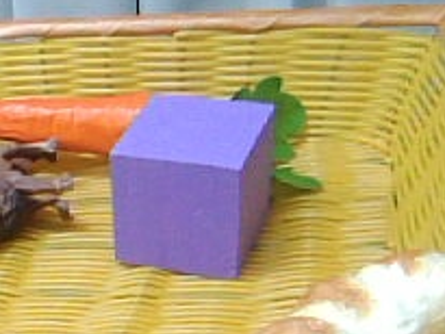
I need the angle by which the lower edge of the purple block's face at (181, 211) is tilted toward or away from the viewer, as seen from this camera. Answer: Away from the viewer by 35 deg.
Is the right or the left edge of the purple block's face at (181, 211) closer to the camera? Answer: The right edge.
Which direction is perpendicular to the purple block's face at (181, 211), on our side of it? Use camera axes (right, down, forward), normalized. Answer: x=-0.25, y=0.52, z=-0.82
